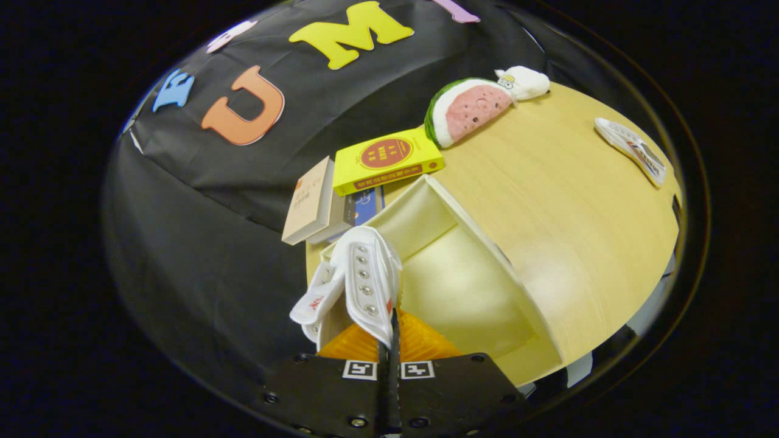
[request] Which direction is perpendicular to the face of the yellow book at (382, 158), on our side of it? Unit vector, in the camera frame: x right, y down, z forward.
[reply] [-0.24, -0.44, -0.86]
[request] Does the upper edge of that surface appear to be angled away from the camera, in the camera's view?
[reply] Yes
